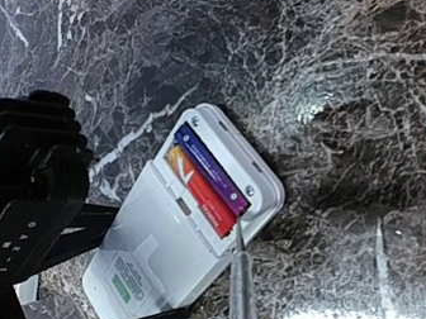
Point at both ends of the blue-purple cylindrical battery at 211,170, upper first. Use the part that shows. 178,127 and 244,212
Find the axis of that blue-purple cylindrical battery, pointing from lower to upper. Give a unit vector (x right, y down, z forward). [-0.57, -0.72, 0.39]
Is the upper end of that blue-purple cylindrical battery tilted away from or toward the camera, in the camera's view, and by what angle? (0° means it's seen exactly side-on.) Away by 22°
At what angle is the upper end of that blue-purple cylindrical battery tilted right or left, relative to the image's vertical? Left by 38°
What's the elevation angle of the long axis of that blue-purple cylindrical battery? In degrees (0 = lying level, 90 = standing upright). 3°
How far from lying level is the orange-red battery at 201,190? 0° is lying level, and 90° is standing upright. 2°
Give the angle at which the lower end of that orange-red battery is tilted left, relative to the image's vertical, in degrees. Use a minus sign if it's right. -37
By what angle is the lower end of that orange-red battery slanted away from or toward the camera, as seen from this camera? Toward by 22°
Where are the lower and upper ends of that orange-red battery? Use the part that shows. 232,231 and 170,149
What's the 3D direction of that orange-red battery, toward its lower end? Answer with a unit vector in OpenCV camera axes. [0.57, 0.72, -0.41]
